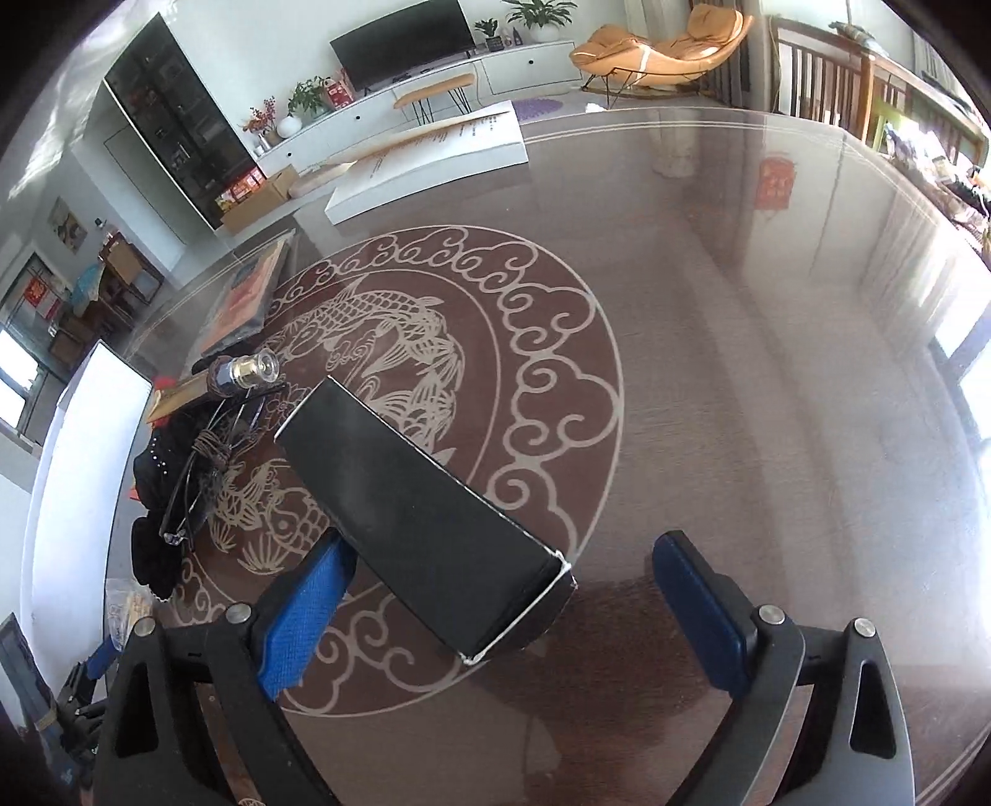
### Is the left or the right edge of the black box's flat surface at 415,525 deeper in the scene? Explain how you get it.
Normal (right, down, forward): x=-0.27, y=-0.50, z=-0.82
Result: the left edge

